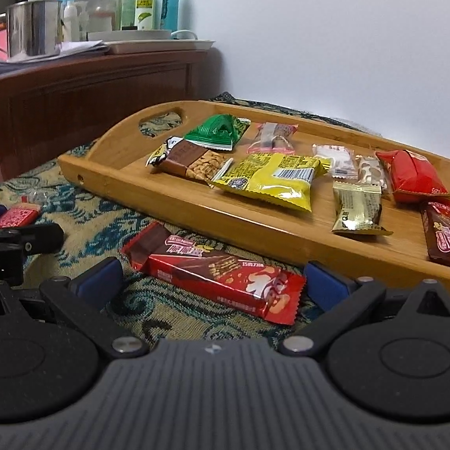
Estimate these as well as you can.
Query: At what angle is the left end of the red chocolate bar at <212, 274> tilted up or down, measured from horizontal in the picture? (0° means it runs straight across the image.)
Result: Up by 21 degrees
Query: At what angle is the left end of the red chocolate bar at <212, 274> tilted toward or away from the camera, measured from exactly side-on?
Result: Away by 25 degrees
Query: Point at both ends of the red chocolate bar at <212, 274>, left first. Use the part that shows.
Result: <126, 238> and <300, 305>
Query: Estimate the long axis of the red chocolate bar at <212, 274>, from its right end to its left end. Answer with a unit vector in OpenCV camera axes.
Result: x=-0.88, y=-0.26, z=0.40
